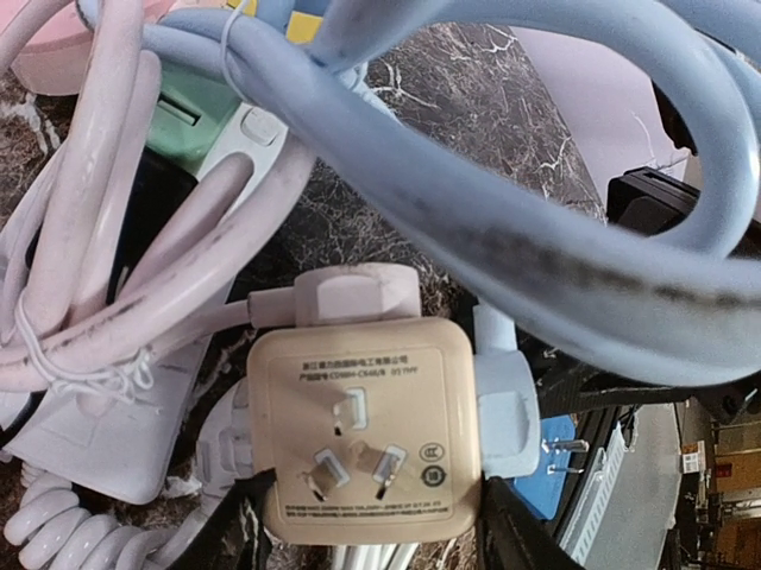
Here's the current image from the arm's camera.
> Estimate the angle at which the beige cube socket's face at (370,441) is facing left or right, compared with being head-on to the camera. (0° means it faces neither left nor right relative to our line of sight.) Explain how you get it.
Normal (right, down, forward): (-0.05, -0.25, -0.97)
Result: 4° left
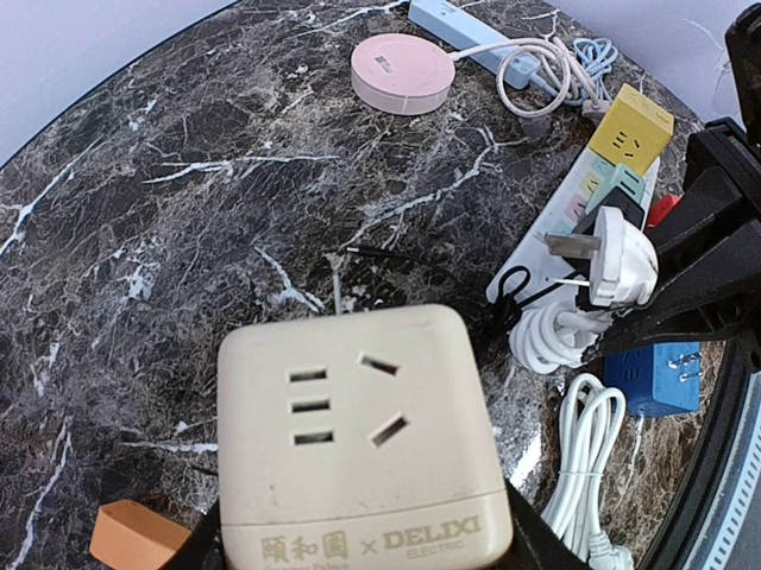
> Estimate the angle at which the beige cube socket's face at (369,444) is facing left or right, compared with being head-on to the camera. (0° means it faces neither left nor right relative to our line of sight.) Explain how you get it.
Normal (right, down, forward): (0.04, -0.56, -0.83)
Result: 1° right
